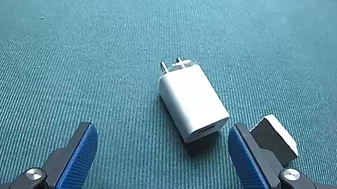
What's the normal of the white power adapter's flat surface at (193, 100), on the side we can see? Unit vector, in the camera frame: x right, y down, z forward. x=0.11, y=-0.50, z=-0.86
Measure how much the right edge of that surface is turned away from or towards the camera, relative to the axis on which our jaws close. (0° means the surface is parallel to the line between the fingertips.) 4° away
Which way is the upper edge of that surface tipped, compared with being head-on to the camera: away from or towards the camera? Away
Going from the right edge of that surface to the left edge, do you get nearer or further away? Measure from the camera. Nearer
